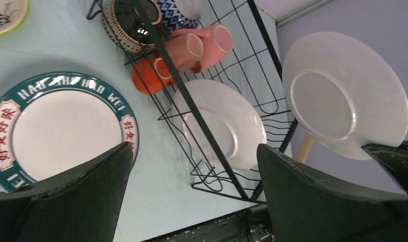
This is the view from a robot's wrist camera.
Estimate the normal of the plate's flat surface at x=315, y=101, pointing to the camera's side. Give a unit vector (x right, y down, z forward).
x=-0.82, y=0.37, z=-0.44
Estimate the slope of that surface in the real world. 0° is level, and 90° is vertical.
72°.
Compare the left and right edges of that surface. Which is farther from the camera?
The left edge.
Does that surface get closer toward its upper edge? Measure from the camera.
Yep.
